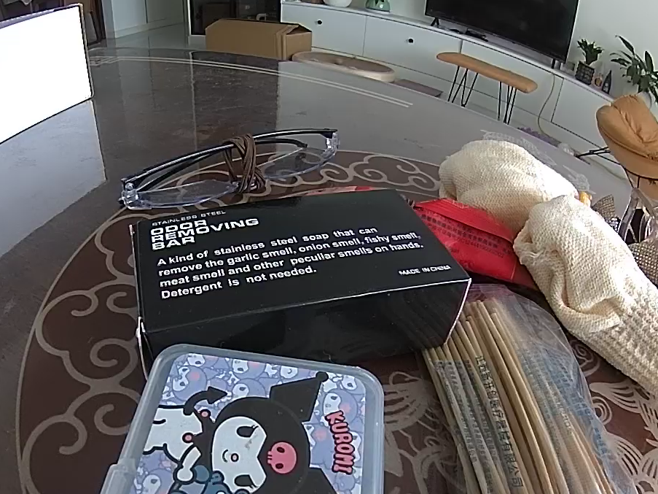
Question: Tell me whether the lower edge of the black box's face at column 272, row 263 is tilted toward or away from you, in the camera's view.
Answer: Toward.

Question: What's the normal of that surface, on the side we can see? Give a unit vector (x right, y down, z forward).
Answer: [0.09, -0.79, -0.61]

